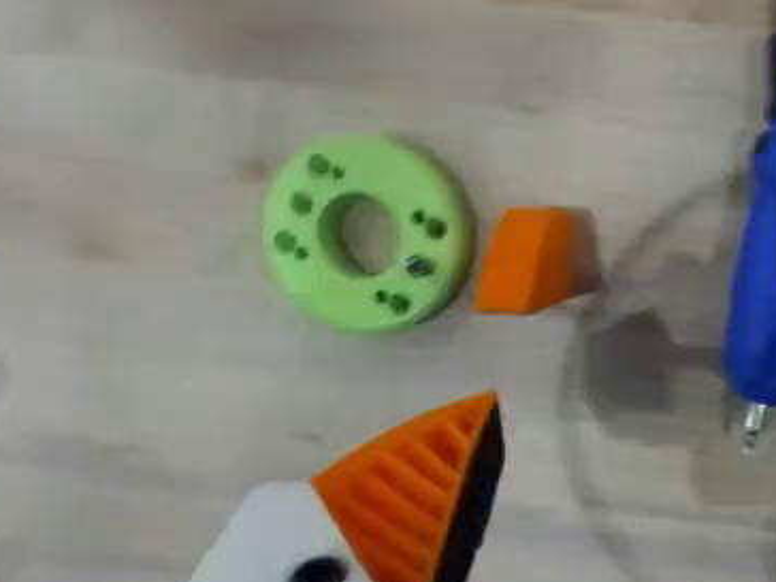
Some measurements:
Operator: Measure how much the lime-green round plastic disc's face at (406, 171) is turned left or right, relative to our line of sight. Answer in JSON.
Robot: {"direction": "left", "degrees": 21}
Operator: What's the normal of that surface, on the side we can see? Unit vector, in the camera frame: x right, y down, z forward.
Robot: x=-0.37, y=0.06, z=-0.93
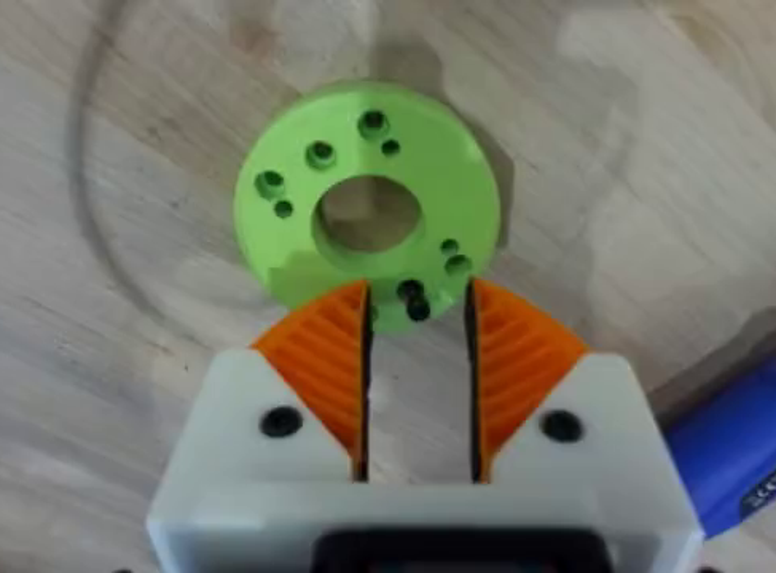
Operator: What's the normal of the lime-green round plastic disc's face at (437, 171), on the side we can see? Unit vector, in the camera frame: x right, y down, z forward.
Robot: x=0.03, y=0.50, z=-0.87
